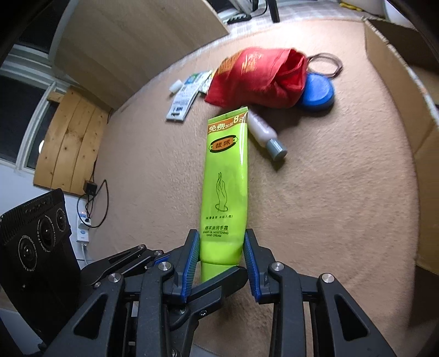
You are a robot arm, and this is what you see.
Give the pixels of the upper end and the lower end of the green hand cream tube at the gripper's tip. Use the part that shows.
<228, 105> and <219, 283>

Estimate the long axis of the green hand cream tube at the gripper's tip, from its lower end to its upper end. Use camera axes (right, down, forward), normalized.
[0.05, -0.94, 0.33]

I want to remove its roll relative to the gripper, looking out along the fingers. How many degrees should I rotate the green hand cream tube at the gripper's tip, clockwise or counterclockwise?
Turn it 3 degrees counterclockwise

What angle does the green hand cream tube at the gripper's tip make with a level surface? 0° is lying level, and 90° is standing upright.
3 degrees

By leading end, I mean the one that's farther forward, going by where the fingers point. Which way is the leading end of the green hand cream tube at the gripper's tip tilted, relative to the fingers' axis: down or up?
Up

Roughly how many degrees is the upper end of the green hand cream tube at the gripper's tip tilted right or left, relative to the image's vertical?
3 degrees right

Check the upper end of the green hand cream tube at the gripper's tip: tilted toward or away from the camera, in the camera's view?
Away from the camera

